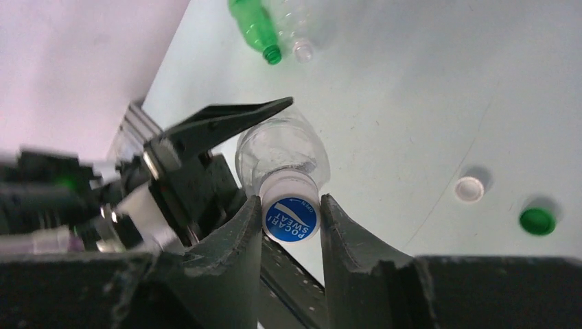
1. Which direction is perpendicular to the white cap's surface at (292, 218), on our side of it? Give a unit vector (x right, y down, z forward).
(0.02, 0.24, -0.97)
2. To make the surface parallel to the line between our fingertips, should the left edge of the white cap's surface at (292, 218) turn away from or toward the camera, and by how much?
Turn it away from the camera by 2 degrees
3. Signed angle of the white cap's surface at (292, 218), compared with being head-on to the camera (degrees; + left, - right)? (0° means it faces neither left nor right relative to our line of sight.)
-1
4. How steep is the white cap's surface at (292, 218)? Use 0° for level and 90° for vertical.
39 degrees
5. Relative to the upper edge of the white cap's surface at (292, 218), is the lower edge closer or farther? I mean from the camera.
Farther
